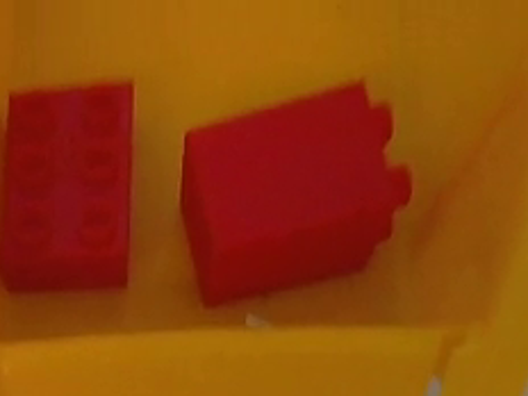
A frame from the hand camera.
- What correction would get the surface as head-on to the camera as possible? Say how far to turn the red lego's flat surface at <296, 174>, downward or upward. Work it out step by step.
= Normal (right, down, forward): [0.09, -0.51, -0.85]
Result: Turn it 32° downward.
